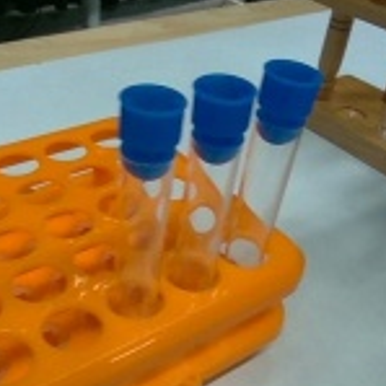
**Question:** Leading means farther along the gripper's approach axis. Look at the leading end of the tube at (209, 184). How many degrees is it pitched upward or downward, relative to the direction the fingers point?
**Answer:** Downward by 60 deg

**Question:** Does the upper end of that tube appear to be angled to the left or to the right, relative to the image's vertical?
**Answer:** To the right

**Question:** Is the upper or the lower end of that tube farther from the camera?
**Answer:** The lower end

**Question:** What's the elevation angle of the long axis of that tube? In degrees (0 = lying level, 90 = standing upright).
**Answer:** 83 deg

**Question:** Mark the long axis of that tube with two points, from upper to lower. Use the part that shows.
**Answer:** (227, 75) and (192, 290)

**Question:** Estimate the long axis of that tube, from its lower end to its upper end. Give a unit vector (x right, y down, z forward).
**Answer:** (0.10, -0.74, -0.67)

